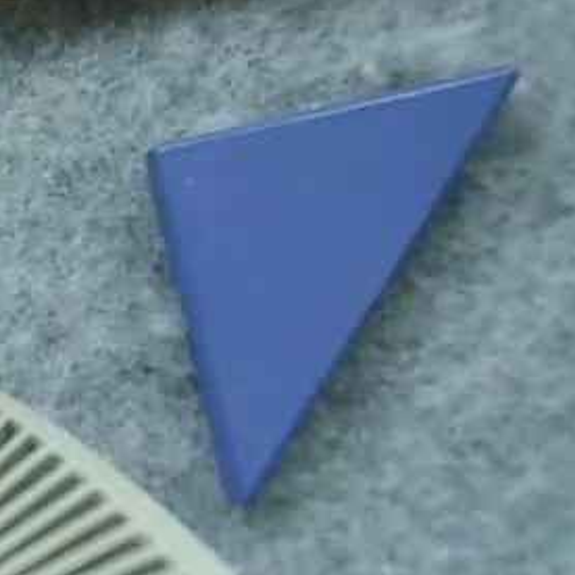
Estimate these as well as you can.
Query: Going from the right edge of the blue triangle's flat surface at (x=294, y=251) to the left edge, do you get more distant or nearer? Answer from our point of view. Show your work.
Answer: Normal (right, down, forward): (0.19, 0.01, -0.98)
Result: Nearer.
